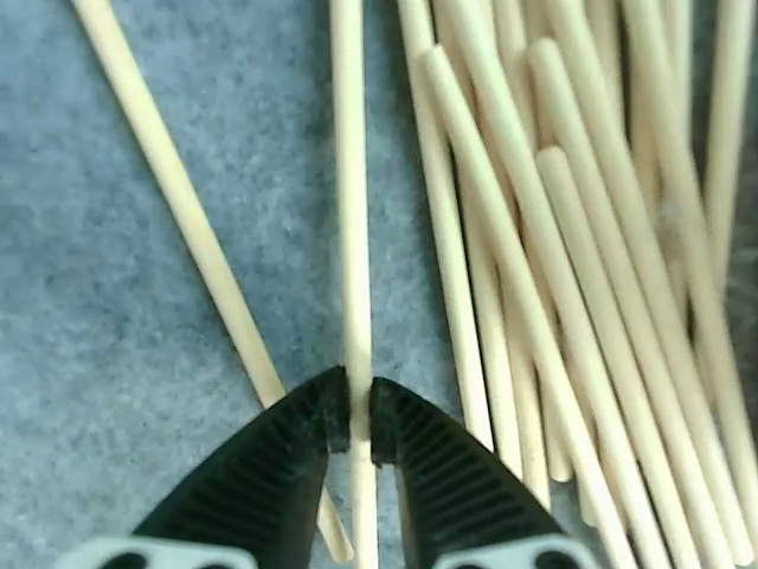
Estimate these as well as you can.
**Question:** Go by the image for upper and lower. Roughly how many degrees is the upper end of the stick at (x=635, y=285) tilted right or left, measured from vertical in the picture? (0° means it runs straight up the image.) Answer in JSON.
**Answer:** {"direction": "left", "degrees": 17}

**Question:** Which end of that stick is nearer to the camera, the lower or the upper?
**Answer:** The upper end.

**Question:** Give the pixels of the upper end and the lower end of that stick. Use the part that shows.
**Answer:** (x=558, y=33) and (x=718, y=566)

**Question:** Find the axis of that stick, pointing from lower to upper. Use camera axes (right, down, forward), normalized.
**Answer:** x=-0.40, y=-0.88, z=-0.27

